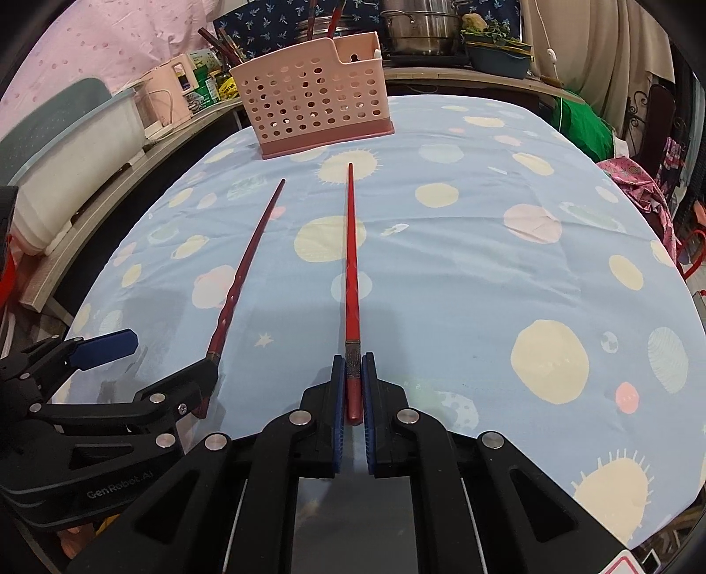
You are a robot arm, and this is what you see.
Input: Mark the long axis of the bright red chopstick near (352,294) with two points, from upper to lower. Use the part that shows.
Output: (349,163) and (354,425)
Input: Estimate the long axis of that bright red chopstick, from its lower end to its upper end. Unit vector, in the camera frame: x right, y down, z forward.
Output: [-0.02, -0.75, 0.66]
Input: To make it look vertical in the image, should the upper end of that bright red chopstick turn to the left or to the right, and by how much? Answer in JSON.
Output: {"turn": "right", "degrees": 1}
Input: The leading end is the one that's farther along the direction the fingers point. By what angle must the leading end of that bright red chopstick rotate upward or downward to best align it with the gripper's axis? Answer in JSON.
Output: {"turn": "down", "degrees": 36}
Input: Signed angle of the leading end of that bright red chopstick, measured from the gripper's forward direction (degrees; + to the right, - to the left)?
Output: -1
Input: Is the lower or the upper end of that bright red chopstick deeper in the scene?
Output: Upper.
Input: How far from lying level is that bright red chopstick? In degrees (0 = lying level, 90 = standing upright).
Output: 2 degrees.
